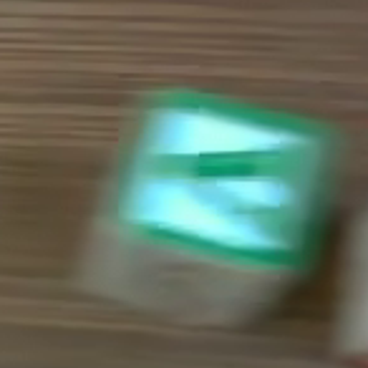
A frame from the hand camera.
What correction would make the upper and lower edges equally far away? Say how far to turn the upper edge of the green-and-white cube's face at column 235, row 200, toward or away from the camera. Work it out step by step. Normal (right, down, forward): [0.21, -0.46, -0.86]
Result: turn it 27 degrees toward the camera
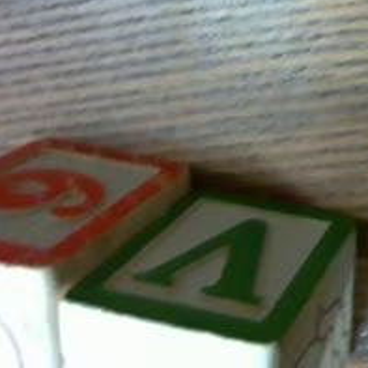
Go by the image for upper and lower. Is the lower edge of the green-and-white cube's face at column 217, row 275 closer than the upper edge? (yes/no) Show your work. Normal (right, down, forward): [-0.11, -0.84, -0.53]
Result: yes
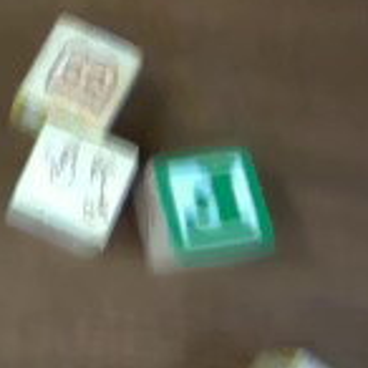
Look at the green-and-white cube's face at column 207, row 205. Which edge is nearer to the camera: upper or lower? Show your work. Normal (right, down, forward): [0.23, -0.22, -0.95]
Result: lower
